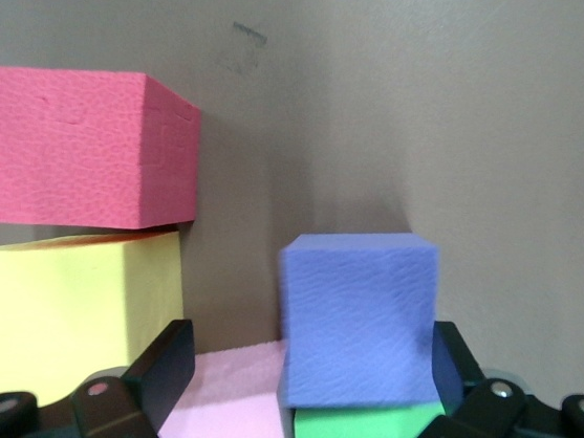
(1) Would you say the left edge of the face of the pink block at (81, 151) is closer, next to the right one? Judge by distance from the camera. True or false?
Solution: false
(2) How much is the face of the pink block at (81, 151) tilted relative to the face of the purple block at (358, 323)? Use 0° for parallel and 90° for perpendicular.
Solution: 4 degrees
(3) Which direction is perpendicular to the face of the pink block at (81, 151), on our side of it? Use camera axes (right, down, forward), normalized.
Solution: [-0.07, 0.04, -1.00]
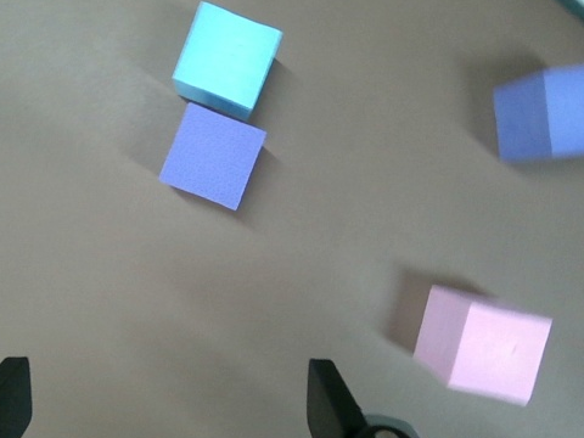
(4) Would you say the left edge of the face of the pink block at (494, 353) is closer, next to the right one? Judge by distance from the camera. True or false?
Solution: true
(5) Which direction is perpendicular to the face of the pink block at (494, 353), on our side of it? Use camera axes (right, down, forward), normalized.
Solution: [0.18, 0.08, -0.98]
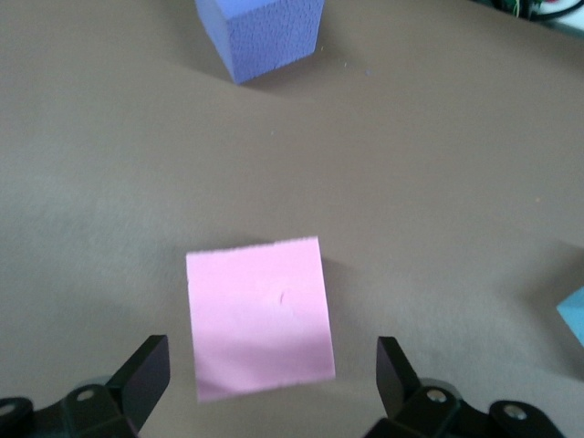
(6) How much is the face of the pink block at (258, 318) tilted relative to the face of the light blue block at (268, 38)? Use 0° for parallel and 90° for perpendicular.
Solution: 87 degrees
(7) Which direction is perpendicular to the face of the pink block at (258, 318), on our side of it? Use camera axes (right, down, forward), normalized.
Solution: [0.07, -0.16, -0.98]
